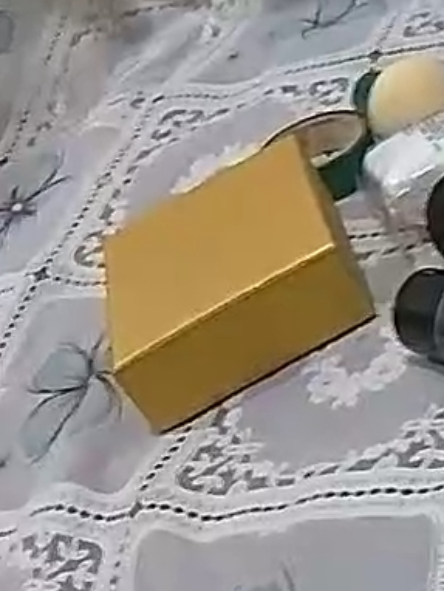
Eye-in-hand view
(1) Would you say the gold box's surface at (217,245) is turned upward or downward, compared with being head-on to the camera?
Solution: up
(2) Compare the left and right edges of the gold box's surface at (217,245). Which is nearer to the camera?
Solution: right
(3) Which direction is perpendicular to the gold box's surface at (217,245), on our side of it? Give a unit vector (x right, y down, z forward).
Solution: x=-0.48, y=-0.68, z=-0.55
